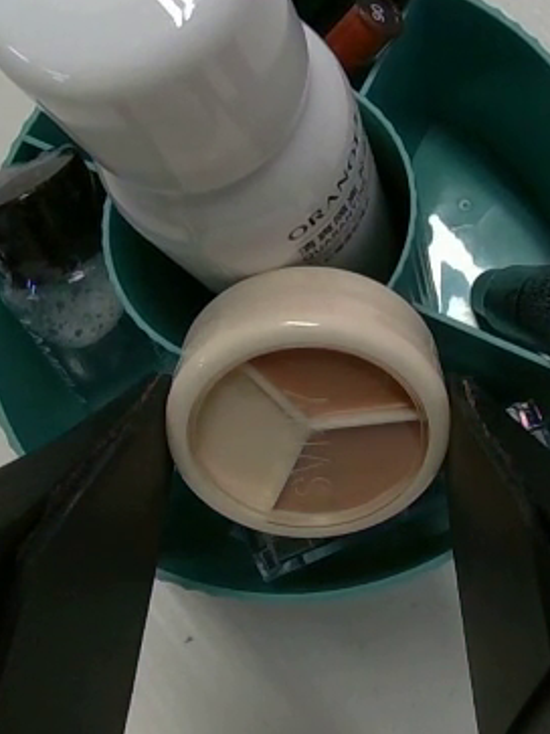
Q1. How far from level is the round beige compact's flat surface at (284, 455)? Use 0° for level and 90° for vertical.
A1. 34 deg.

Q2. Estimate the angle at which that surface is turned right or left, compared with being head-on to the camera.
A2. 2 deg left.

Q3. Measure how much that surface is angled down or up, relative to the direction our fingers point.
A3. 32 deg up.

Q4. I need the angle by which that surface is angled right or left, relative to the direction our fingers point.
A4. 3 deg right.

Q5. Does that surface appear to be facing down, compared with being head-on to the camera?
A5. Yes.

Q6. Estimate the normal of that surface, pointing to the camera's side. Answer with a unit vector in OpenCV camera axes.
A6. x=-0.05, y=0.40, z=-0.92

